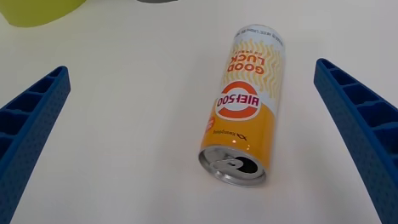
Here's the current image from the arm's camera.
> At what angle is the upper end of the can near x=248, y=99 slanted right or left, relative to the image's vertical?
11° right
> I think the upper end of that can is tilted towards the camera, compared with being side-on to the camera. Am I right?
No
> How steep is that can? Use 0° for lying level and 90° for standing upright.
3°
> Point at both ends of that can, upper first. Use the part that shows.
x=263, y=25 and x=231, y=183
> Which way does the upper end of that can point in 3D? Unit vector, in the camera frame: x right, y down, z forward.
[0.28, -0.83, 0.48]
